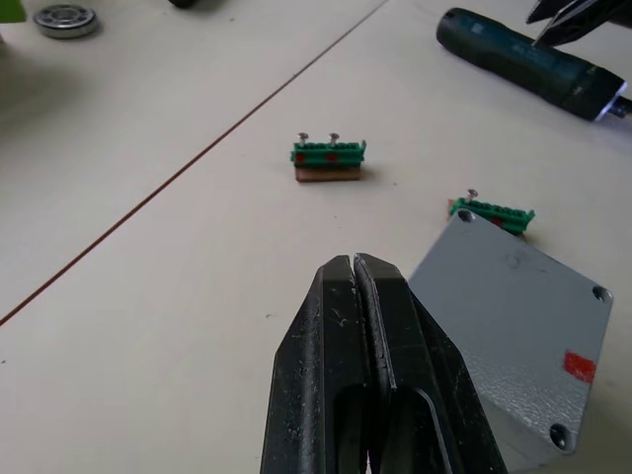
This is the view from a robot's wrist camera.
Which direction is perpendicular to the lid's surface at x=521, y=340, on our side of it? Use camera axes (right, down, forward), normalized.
(0.11, -0.61, -0.79)

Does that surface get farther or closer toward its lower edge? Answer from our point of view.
closer

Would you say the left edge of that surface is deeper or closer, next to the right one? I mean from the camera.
closer

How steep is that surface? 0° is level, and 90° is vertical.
1°

